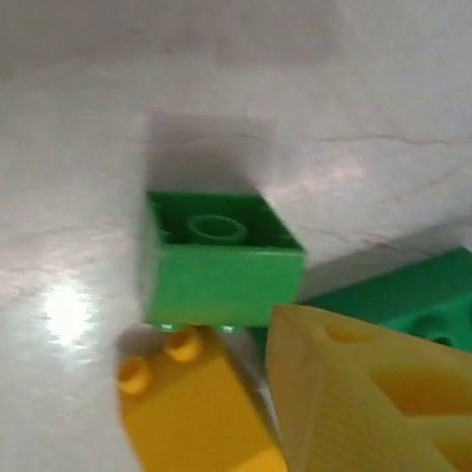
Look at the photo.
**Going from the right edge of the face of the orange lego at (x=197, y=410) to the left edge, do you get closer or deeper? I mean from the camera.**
deeper

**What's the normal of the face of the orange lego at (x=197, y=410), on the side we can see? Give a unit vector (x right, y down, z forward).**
[-0.20, -0.24, -0.95]

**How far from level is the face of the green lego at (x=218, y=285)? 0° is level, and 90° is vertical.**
7°

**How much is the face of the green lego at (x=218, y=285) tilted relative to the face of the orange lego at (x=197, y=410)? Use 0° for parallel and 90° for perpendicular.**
54°

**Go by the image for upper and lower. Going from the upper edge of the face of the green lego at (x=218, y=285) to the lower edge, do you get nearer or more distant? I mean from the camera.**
more distant

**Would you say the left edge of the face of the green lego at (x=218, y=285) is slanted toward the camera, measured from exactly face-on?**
yes

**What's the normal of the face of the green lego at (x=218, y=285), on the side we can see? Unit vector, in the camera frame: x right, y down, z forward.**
[0.28, 0.51, -0.81]

